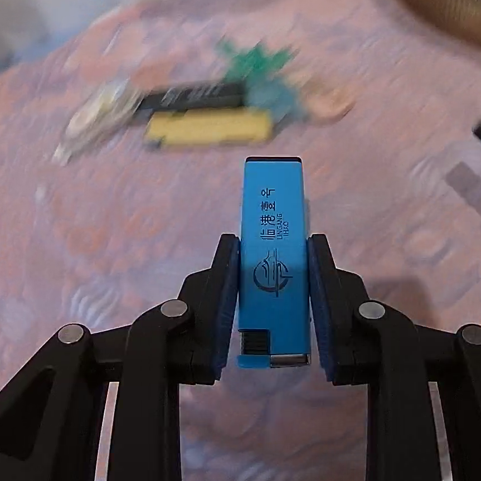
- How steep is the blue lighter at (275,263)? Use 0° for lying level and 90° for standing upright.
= 3°
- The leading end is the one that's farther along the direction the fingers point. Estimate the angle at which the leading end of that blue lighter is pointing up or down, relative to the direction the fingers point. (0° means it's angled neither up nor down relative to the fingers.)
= 38° up
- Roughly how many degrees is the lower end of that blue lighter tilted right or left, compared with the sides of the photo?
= 1° left
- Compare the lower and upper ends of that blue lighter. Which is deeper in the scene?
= upper
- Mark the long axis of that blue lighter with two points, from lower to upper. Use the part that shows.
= (273,369) and (277,156)
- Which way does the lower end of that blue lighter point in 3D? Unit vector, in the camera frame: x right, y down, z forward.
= [-0.07, 0.92, -0.38]
